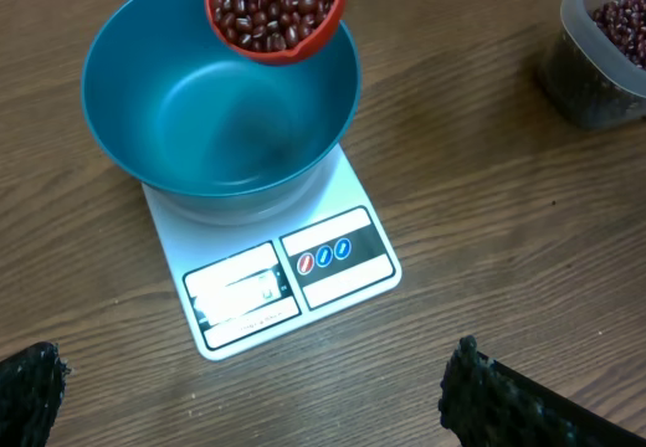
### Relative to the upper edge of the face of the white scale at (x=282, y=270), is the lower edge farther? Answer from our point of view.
no

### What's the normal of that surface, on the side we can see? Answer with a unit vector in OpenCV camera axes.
(0.17, -0.26, -0.95)

